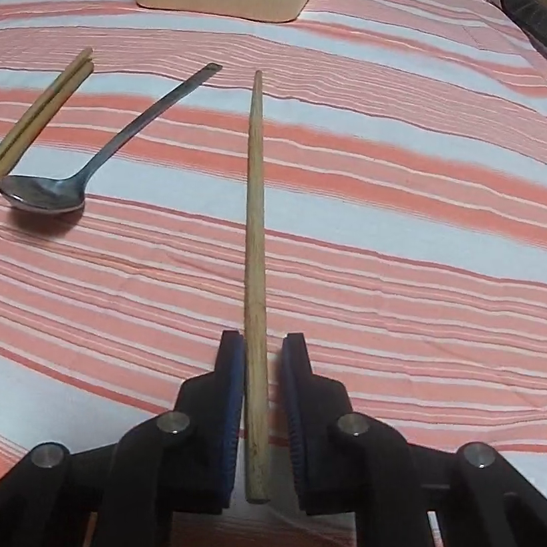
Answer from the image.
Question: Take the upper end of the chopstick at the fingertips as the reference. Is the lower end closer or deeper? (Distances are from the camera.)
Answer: Closer

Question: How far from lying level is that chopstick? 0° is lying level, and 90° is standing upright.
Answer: 1 degree

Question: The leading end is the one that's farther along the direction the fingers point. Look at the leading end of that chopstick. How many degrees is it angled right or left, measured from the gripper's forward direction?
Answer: 1 degree left

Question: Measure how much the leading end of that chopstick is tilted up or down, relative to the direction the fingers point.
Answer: 33 degrees up

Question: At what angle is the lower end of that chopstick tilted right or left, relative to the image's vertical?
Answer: 0 degrees

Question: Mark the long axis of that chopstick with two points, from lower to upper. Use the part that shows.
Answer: 256,502 and 255,70

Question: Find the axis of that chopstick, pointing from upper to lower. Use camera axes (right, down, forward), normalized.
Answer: [0.03, 0.81, -0.59]

